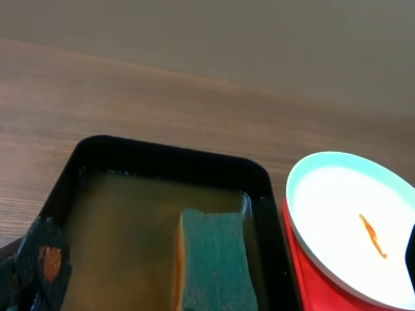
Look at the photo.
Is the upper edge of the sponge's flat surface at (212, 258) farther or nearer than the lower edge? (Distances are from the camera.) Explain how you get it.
Normal (right, down, forward): [0.16, -0.79, -0.60]
Result: Farther.

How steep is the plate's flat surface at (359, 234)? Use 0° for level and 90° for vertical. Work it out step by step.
Normal (right, down, forward): [0.21, -0.70, -0.69]
Up: [0.21, -0.79, -0.58]
Result: 8°.

